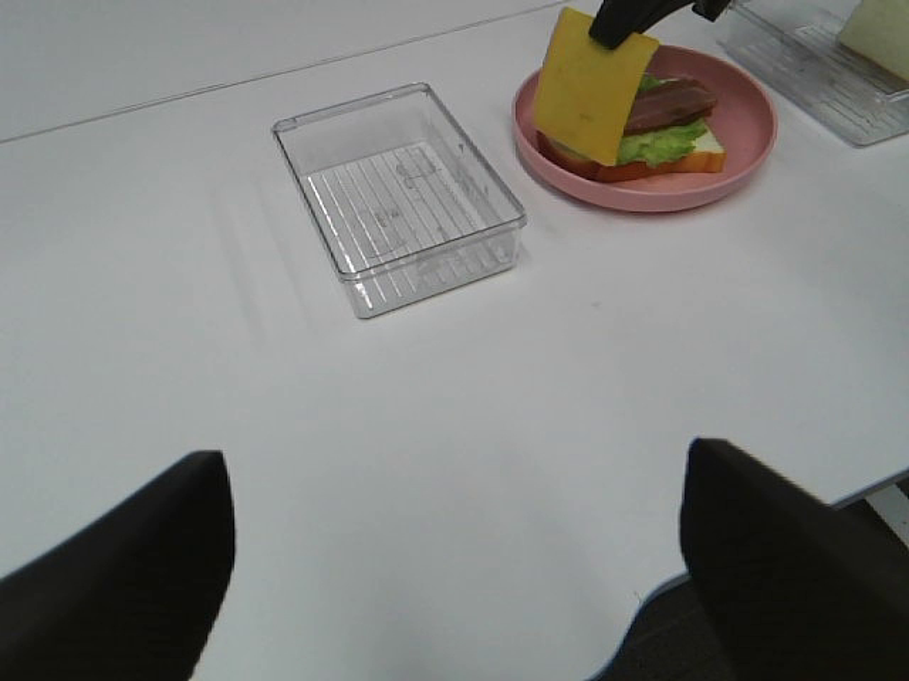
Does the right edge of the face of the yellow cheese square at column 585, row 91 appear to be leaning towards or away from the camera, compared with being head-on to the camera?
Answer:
towards the camera
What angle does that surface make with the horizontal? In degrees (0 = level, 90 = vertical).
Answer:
79°
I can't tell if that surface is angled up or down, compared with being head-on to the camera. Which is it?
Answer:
down
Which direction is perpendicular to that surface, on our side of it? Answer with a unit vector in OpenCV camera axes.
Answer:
x=-0.65, y=0.47, z=-0.60
